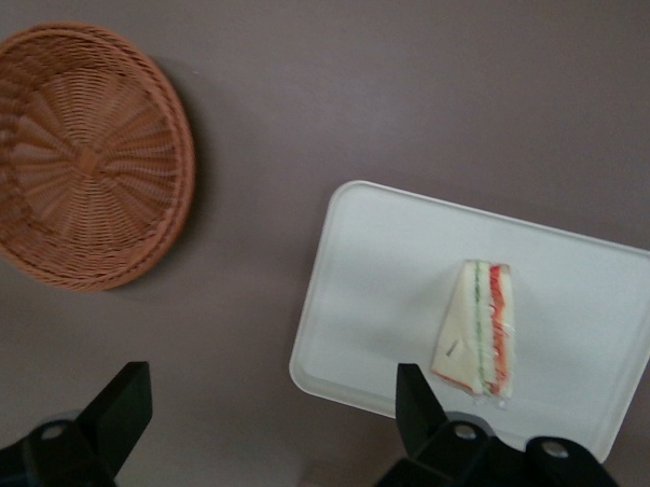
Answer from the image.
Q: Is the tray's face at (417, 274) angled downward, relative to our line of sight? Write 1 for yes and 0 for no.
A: 1
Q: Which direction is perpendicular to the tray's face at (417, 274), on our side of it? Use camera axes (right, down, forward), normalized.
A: (-0.09, 0.17, -0.98)
